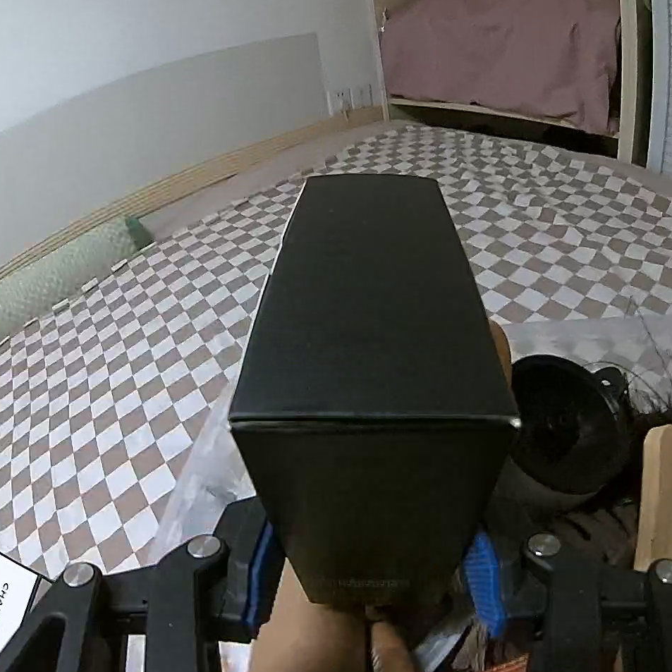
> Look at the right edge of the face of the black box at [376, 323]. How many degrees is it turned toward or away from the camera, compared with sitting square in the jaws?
Toward by 1 deg
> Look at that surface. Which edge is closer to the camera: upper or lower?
Lower
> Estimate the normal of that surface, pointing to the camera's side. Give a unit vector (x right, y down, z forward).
[-0.05, -0.75, -0.66]
